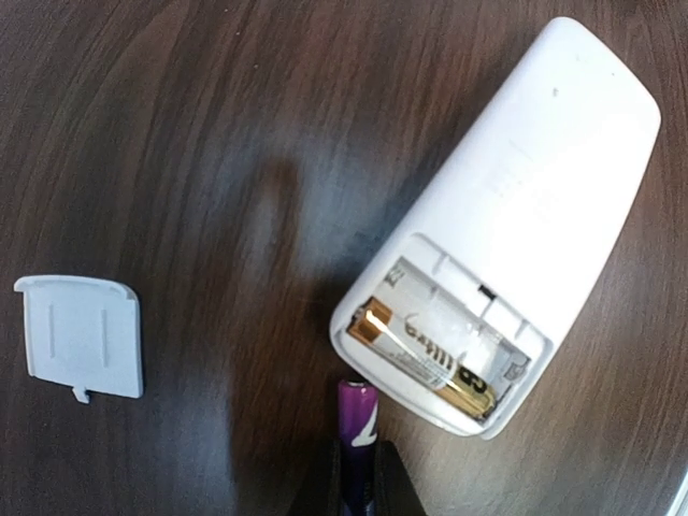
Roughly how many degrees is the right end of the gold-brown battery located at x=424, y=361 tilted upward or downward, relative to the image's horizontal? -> 36° downward
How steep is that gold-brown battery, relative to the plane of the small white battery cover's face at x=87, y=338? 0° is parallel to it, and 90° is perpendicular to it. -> 2°
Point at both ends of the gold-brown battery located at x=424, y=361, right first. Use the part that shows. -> x=492, y=410 and x=356, y=310
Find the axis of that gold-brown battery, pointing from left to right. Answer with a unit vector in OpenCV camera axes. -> [0.79, 0.61, 0.04]
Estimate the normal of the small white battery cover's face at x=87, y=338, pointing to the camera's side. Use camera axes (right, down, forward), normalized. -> [0.04, -0.03, -1.00]
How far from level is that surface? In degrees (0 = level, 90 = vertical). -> 1°
